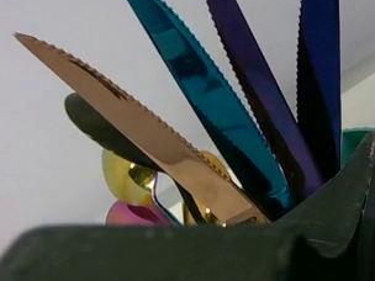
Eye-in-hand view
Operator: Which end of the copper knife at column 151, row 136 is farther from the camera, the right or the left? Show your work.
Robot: Ends: right column 262, row 229; left column 23, row 27
Axis, left to right (right, down, forward): (0.71, 0.66, 0.25)
Result: the right end
